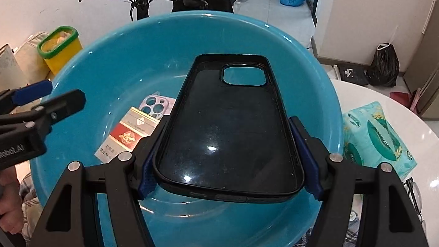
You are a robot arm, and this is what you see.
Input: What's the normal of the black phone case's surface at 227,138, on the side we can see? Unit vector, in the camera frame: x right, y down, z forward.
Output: [-0.02, -0.72, -0.69]
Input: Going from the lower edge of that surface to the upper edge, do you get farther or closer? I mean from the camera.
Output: farther
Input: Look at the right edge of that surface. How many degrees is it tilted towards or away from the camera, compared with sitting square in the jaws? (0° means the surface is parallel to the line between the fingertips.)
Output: 0°
